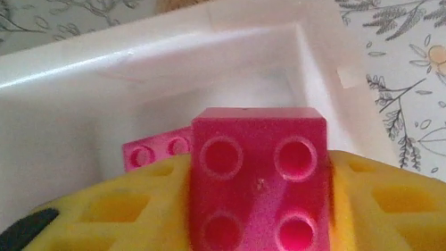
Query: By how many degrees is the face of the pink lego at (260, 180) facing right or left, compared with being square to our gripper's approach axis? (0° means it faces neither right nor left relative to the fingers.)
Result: 3° left
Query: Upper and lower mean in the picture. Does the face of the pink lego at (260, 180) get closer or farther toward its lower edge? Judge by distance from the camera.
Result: farther
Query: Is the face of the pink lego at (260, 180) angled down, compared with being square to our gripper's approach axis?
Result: no
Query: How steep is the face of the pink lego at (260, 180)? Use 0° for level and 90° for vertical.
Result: 12°
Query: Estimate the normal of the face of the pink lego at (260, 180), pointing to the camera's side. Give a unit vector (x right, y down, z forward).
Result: (-0.14, 0.14, -0.98)
